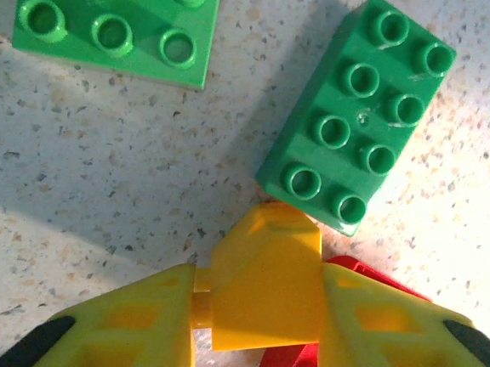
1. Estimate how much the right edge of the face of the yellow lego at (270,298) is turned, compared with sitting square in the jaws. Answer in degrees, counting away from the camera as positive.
4
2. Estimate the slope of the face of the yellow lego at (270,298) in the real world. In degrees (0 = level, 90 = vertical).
7°
